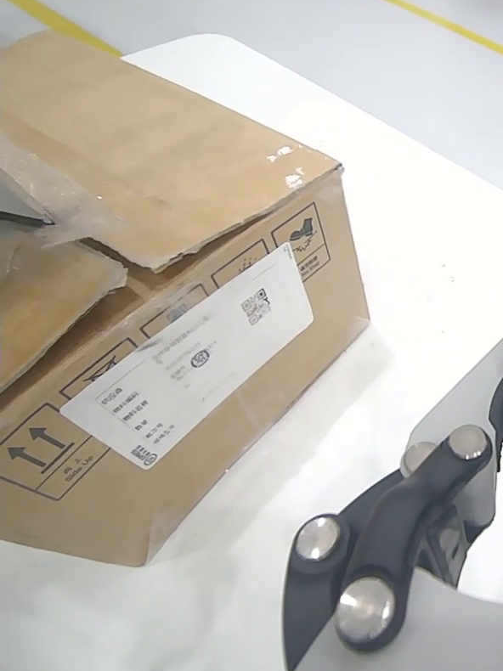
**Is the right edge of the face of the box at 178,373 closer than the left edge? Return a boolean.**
False

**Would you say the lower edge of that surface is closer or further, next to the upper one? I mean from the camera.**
Further.

